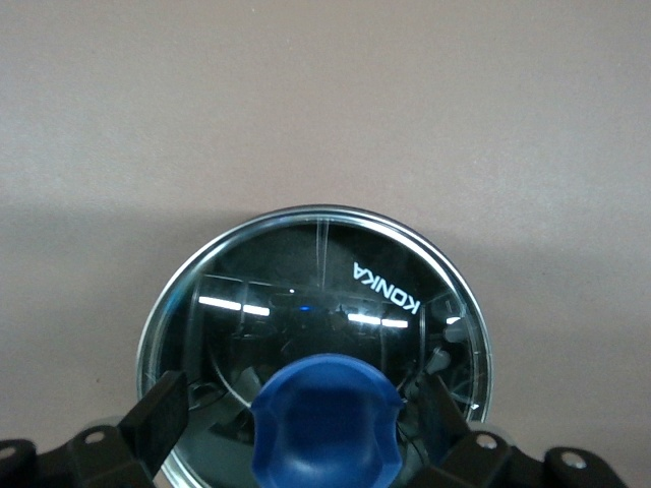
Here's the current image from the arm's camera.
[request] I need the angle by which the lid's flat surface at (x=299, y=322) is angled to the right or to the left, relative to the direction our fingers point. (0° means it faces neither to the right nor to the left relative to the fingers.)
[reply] 2° to the right
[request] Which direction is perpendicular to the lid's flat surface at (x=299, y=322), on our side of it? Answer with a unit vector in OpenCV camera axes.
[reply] (0.03, 0.02, -1.00)
